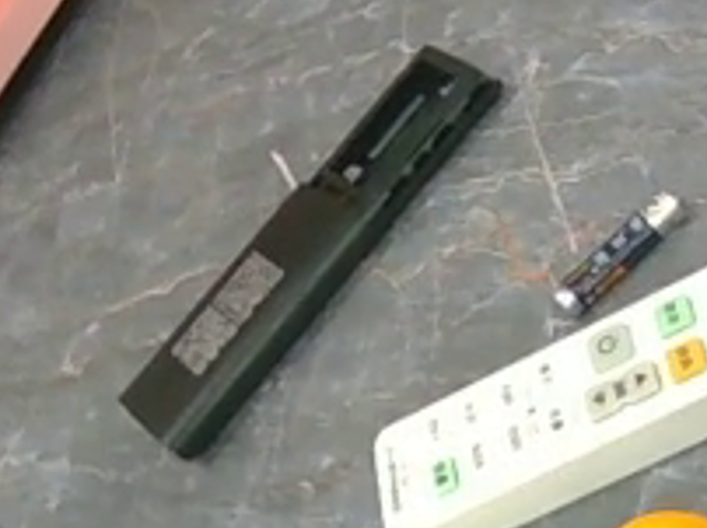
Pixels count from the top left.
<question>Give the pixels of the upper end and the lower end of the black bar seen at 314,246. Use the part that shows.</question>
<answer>472,58 and 154,438</answer>
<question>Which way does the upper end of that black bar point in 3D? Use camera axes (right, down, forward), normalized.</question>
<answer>[0.63, -0.77, 0.13]</answer>
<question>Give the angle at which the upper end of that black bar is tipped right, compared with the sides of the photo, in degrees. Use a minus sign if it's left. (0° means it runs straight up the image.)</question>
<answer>40</answer>
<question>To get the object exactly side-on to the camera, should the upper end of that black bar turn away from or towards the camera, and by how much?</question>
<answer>turn it 7 deg towards the camera</answer>
